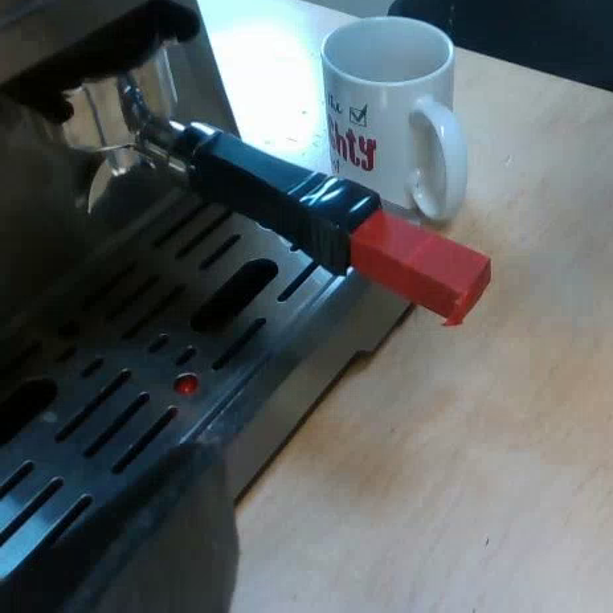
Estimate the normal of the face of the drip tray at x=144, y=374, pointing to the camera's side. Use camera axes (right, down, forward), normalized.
(-0.09, -0.70, -0.71)

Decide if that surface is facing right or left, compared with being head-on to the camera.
left

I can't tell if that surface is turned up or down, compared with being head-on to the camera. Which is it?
up

